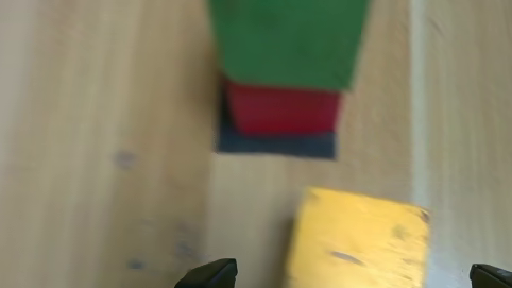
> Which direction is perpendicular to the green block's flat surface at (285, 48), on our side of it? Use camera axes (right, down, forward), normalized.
x=-0.04, y=0.85, z=-0.52
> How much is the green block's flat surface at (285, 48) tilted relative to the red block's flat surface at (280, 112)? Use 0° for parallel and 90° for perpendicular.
2°
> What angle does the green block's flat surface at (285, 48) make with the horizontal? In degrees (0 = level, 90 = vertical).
88°
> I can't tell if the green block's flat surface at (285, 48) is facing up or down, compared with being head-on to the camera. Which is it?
down
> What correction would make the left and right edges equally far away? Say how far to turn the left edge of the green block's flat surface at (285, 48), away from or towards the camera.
turn it 2° towards the camera
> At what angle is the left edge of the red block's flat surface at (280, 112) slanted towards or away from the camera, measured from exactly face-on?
1° towards
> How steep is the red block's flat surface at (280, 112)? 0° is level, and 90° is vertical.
87°
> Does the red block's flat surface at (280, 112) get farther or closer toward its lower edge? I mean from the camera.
farther
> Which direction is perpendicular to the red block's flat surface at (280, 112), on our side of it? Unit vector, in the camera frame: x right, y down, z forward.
x=-0.01, y=0.85, z=-0.53
